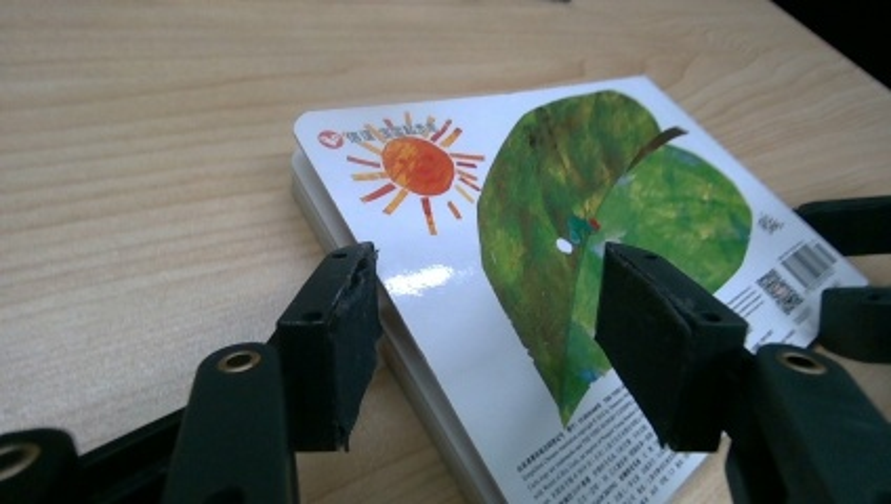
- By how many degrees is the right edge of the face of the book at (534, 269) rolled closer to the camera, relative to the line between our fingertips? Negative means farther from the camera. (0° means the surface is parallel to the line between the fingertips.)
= -17
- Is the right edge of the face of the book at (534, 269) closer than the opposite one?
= No.
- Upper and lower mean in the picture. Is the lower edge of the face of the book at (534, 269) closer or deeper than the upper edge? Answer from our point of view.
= Closer.
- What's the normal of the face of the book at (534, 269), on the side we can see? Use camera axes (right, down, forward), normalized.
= x=0.29, y=-0.55, z=-0.78
